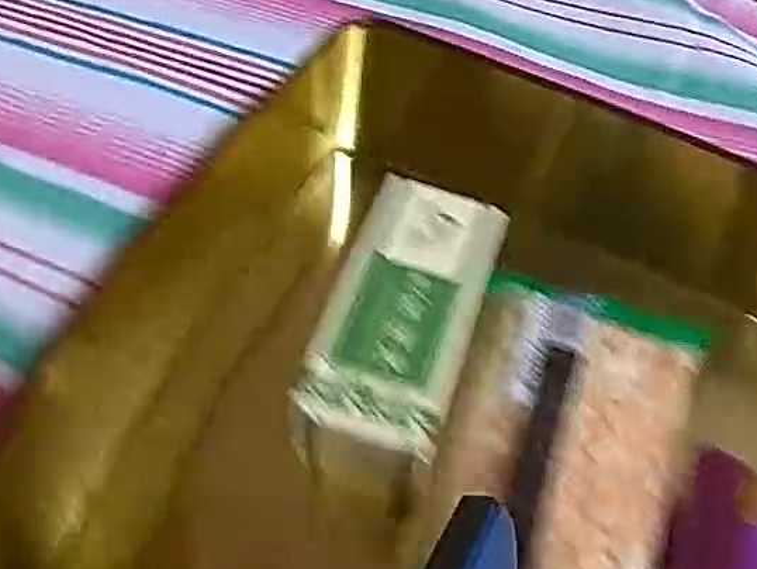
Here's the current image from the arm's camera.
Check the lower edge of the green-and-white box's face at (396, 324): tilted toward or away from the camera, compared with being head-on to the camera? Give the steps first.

Normal (right, down, forward): (0.06, -0.58, -0.82)
Result: Toward the camera

